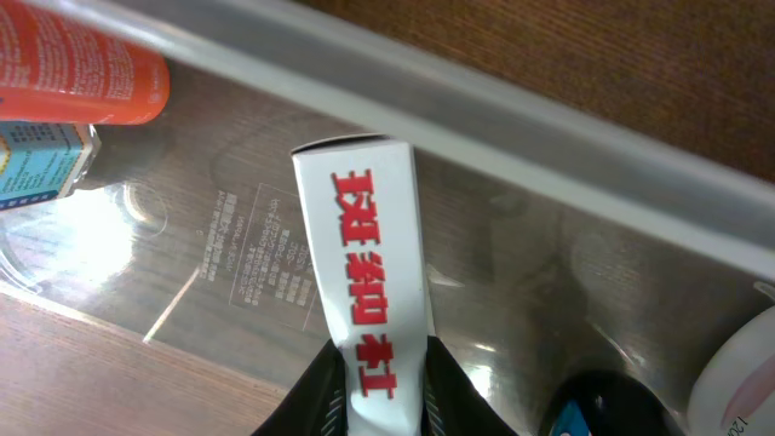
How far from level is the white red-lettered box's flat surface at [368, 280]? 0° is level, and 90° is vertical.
3°
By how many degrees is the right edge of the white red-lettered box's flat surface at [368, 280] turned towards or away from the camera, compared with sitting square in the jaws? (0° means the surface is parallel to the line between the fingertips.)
2° towards the camera
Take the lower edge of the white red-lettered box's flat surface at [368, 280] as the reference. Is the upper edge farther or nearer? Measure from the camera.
nearer
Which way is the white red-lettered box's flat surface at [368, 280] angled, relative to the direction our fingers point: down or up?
up
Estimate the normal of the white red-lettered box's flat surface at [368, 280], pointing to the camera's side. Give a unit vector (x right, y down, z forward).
(-0.04, 0.23, -0.97)
